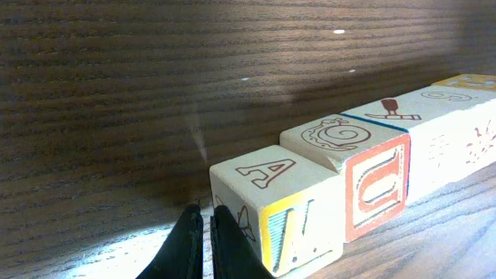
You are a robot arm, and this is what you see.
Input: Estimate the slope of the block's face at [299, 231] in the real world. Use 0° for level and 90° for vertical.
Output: 2 degrees.
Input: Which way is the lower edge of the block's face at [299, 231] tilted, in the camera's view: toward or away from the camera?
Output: Away.
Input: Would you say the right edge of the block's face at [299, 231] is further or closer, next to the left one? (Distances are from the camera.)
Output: Further.
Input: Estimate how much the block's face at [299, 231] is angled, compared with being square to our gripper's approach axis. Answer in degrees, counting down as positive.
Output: -15
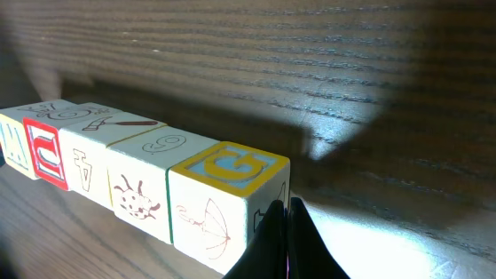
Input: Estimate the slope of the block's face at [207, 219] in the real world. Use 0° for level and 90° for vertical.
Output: 2 degrees.
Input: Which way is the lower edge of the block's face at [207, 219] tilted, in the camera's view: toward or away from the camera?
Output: Away.
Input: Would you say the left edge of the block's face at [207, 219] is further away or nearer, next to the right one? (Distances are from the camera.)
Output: Further away.
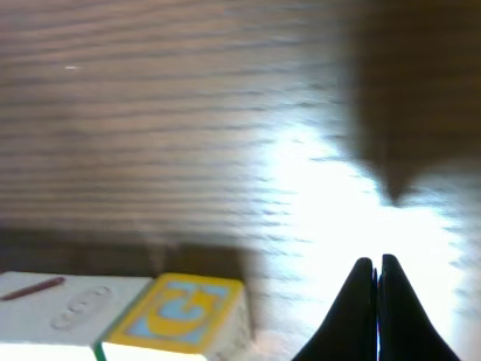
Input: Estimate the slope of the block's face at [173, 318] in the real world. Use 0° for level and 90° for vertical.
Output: 88 degrees.
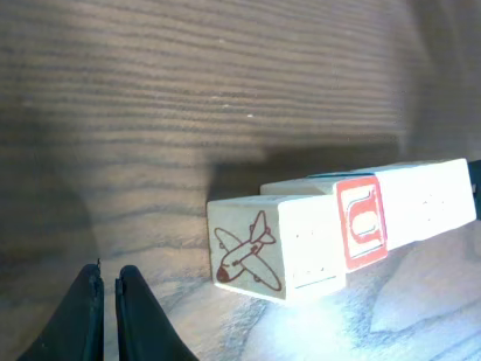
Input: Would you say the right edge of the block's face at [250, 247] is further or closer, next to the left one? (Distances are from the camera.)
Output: Closer.
